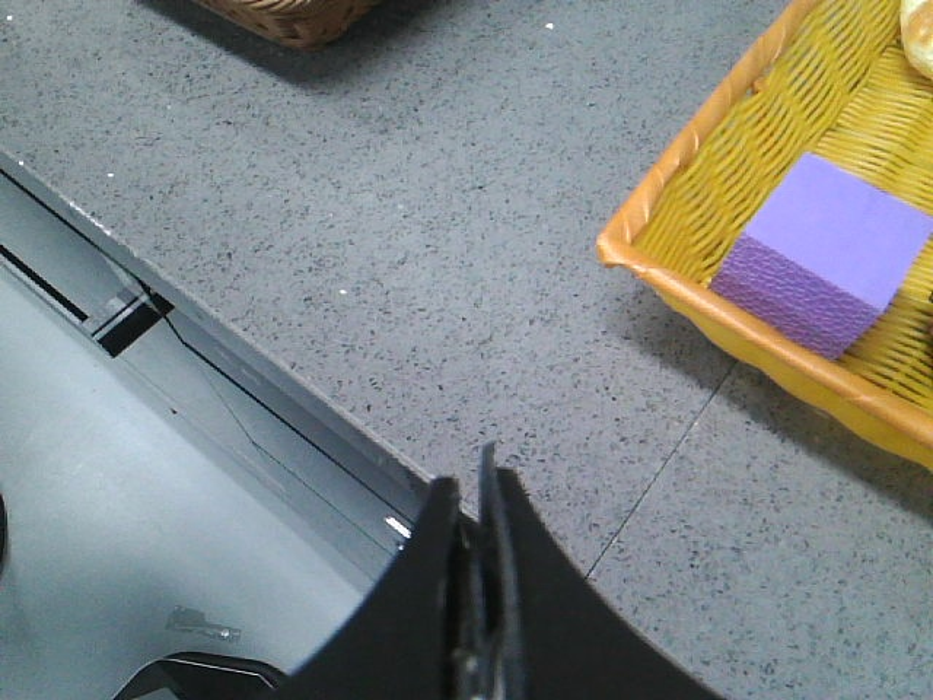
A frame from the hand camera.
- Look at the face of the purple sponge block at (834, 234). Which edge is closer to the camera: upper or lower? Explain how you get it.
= Normal (right, down, forward): (0.05, -0.48, -0.88)
Result: The lower edge
